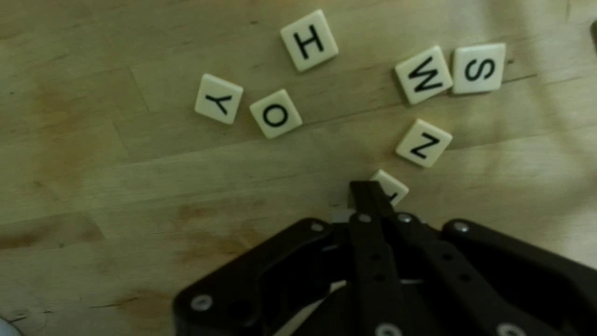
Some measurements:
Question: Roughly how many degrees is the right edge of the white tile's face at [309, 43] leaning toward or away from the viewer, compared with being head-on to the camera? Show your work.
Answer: Normal (right, down, forward): (-0.08, 0.45, -0.89)
Result: 3 degrees toward

